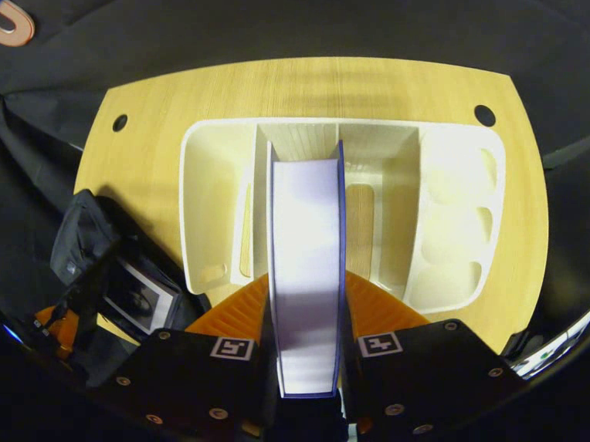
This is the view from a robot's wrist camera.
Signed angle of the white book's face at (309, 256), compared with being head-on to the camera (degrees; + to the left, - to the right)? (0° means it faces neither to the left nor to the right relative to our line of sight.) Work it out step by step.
Normal (right, down, forward): x=-0.12, y=-0.07, z=-0.99
Result: 3
